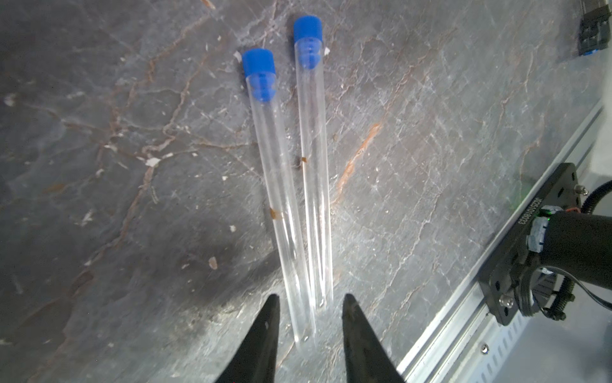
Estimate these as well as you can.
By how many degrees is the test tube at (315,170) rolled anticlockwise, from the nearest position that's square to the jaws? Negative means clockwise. 4
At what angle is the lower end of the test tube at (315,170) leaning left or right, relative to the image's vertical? 4 deg right
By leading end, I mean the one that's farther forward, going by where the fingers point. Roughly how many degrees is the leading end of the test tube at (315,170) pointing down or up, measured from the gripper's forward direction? 70 deg up
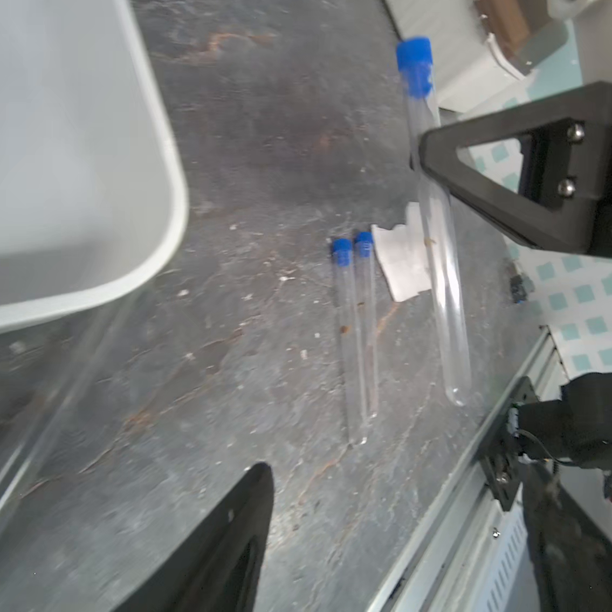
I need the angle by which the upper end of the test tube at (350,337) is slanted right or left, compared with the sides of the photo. 5 deg left
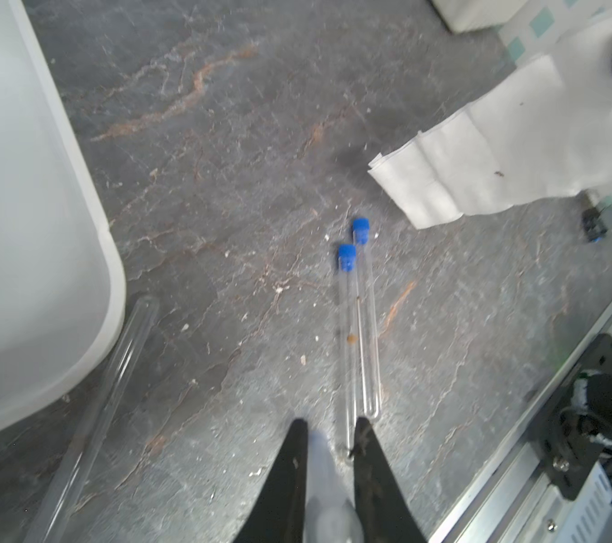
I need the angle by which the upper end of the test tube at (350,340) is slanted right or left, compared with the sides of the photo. 2 deg left
